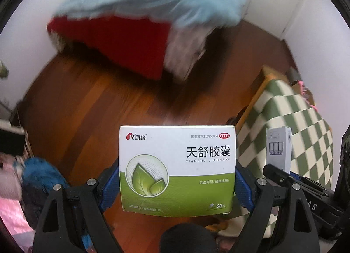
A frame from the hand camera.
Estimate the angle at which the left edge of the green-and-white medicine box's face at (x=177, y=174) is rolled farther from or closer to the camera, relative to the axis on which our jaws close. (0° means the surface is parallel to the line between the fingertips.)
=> farther by 1°
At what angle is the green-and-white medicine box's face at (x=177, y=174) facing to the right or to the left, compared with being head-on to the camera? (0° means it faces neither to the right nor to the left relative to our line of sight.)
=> 0°
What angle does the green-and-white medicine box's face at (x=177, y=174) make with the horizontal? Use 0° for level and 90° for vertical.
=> 14°
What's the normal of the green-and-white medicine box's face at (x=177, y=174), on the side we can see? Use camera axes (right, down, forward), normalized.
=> (-0.02, -0.13, -0.99)
